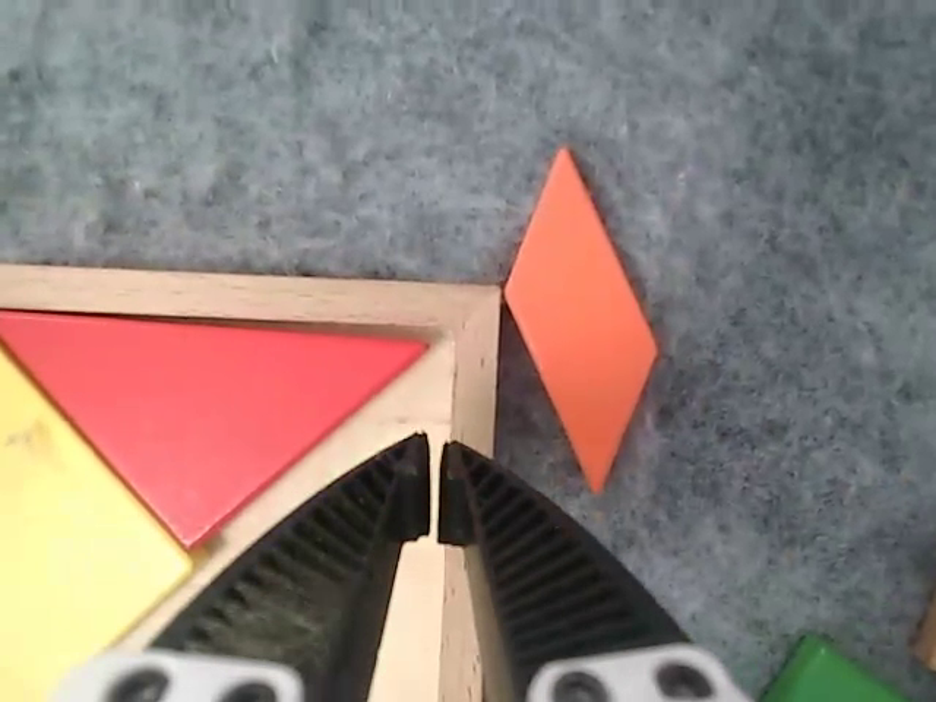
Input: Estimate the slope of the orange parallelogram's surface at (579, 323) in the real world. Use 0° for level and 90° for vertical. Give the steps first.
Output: Normal (right, down, forward): [0.03, 0.01, -1.00]
Up: [0.00, 0.02, -1.00]
Result: 2 deg
